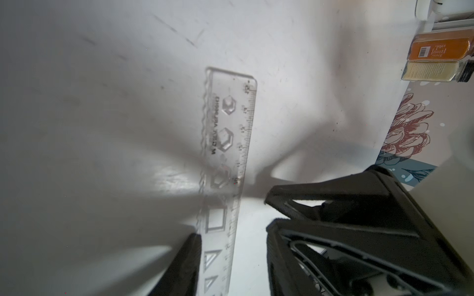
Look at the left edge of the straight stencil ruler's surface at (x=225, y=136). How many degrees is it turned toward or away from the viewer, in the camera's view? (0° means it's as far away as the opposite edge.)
Toward by 35 degrees
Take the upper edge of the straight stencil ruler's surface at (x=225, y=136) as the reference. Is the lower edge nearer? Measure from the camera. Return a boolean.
False
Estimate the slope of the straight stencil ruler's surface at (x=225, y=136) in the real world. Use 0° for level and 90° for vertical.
3 degrees
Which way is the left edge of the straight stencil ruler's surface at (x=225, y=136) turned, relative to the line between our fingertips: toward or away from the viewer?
Toward
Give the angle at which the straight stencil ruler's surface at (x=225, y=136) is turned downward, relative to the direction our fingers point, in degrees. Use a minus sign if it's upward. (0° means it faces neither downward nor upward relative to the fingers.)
-1
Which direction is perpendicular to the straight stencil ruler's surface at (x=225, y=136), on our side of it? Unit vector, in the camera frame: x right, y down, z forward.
x=0.59, y=0.36, z=-0.72
